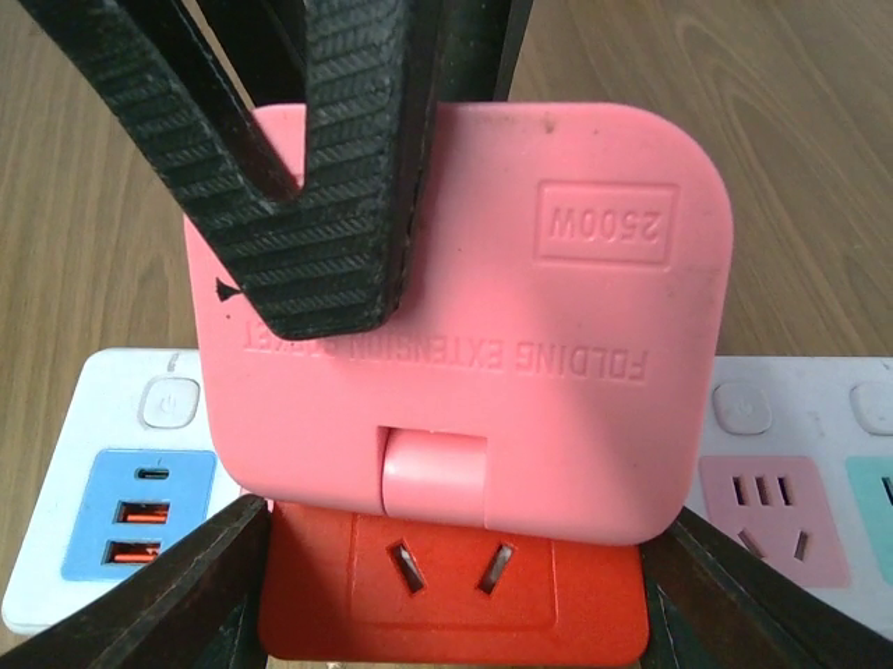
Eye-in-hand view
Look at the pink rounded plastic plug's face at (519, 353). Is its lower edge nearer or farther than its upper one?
Farther.

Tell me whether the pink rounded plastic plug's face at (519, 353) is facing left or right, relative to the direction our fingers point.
Left.

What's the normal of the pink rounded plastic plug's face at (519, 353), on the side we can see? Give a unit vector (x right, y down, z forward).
(-0.17, 0.28, -0.95)

